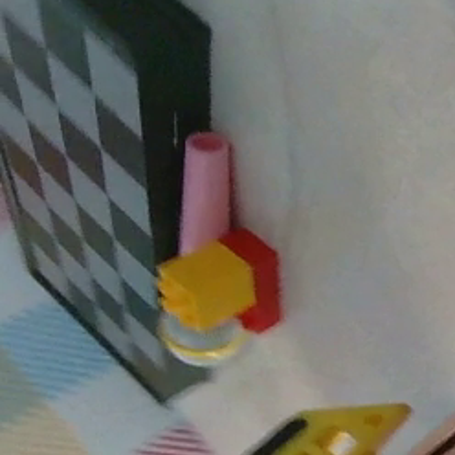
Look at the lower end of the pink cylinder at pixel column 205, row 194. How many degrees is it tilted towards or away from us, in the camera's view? 35° away
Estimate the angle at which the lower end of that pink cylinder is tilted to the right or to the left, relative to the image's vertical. 5° left
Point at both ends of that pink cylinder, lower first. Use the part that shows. column 200, row 256 and column 210, row 132
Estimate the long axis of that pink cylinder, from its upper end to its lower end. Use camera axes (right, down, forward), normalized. [-0.09, 0.79, 0.60]
